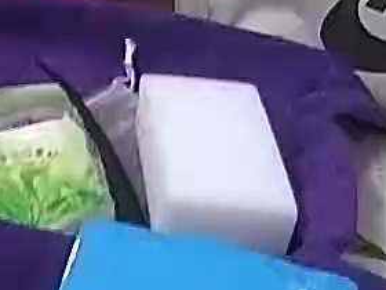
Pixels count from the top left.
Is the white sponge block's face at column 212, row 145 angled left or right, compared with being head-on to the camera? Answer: right
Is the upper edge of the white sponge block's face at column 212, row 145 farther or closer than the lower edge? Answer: farther
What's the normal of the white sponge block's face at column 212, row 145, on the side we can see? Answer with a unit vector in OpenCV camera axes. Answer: (0.14, -0.77, -0.62)
